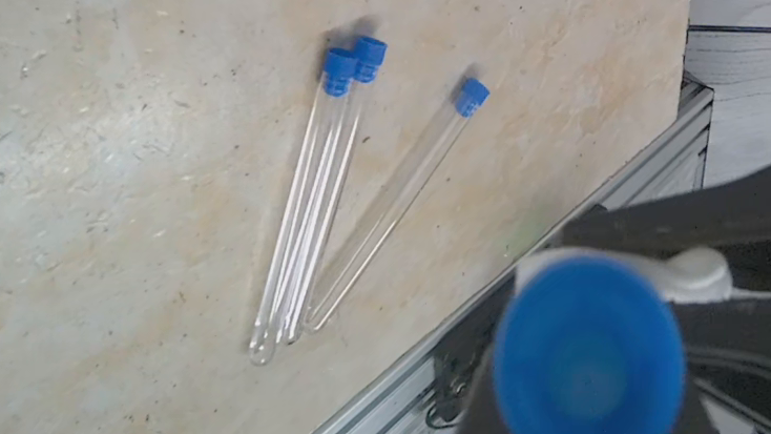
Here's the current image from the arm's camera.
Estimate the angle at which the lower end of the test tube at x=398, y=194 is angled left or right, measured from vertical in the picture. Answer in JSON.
{"direction": "left", "degrees": 35}
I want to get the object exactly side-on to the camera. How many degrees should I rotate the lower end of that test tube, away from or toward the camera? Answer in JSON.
{"turn": "away", "degrees": 3}
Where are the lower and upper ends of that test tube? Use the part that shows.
x=307, y=325 and x=478, y=80
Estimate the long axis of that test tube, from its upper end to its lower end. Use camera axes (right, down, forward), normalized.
(-0.60, 0.80, -0.02)
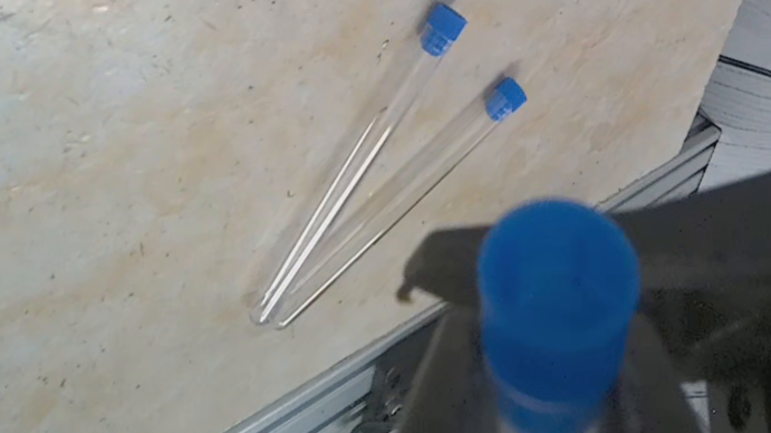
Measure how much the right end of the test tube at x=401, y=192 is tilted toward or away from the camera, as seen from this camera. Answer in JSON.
{"direction": "away", "degrees": 5}
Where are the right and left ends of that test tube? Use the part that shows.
x=516, y=81 and x=270, y=320
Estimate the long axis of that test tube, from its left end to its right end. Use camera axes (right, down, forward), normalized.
(0.76, -0.65, 0.06)
